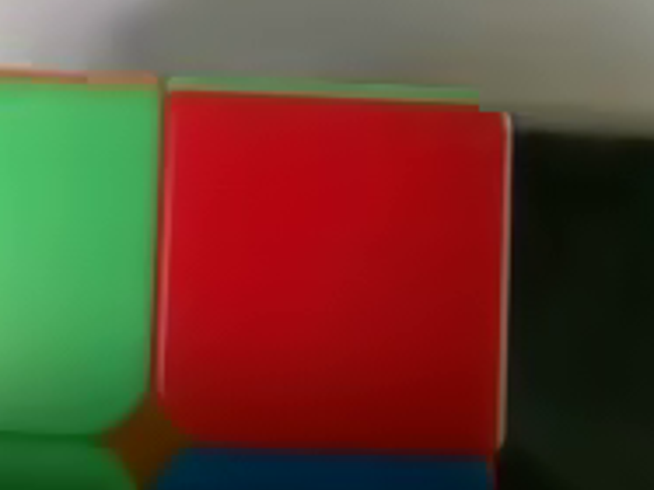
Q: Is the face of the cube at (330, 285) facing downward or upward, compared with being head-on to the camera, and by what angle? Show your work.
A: Normal (right, down, forward): [0.19, 0.06, -0.98]
Result: 6° downward
